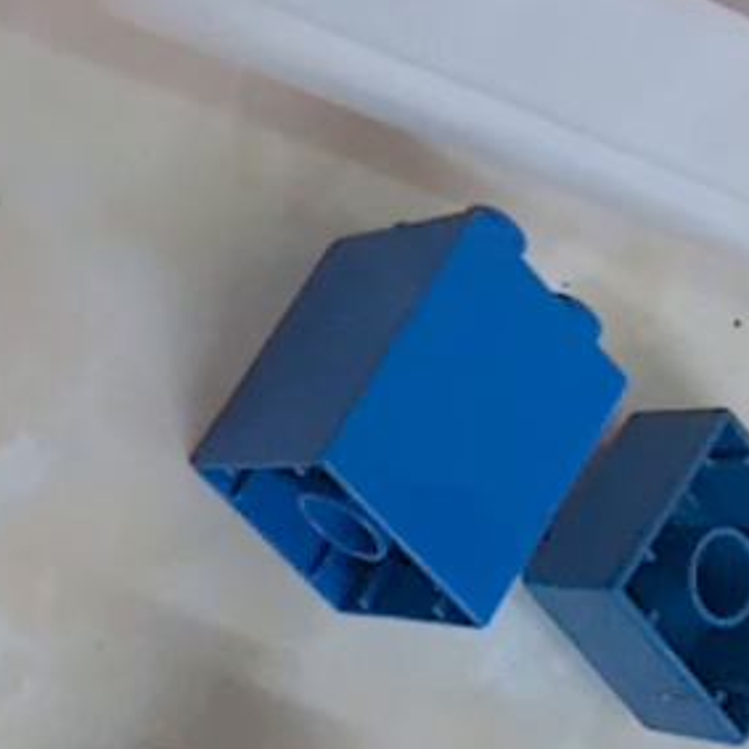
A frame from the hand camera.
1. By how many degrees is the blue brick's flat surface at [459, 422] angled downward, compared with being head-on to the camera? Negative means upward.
-3
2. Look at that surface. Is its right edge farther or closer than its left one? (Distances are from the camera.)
farther
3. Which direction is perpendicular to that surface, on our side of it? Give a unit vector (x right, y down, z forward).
x=0.56, y=-0.06, z=-0.82
